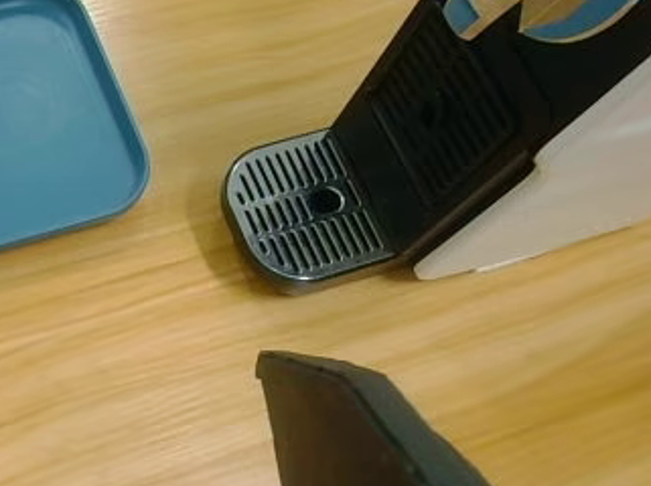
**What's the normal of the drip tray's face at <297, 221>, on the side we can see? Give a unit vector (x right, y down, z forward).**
x=0.44, y=-0.48, z=-0.76

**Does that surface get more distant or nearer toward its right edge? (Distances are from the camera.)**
more distant

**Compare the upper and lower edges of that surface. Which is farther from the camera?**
upper

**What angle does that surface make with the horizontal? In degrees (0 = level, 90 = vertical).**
1 degree

